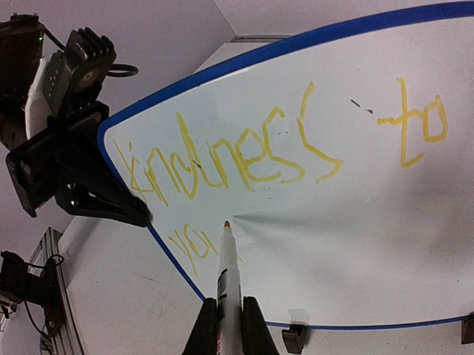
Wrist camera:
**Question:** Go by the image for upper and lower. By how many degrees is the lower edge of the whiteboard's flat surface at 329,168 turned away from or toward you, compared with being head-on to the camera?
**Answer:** 30 deg away from me.

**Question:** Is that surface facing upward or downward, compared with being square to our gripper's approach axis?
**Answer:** Downward.

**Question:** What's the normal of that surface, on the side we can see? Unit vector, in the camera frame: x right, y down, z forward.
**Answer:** [-0.35, 0.53, -0.78]

